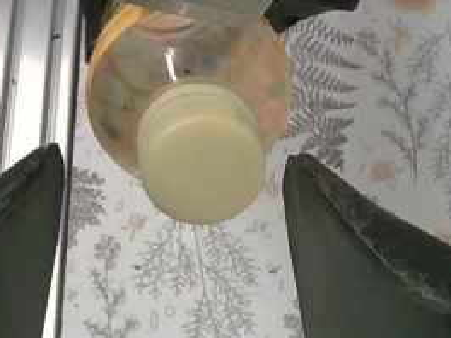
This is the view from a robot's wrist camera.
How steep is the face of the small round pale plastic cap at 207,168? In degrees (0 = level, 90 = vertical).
40 degrees.
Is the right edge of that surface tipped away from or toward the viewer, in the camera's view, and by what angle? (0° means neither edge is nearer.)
6 degrees away from the viewer.
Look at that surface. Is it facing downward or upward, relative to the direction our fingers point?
Upward.
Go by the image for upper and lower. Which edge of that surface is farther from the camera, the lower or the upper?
The lower edge.
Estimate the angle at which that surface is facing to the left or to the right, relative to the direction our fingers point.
4 degrees to the right.
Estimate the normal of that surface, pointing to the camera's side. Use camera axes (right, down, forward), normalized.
x=0.12, y=0.44, z=-0.89
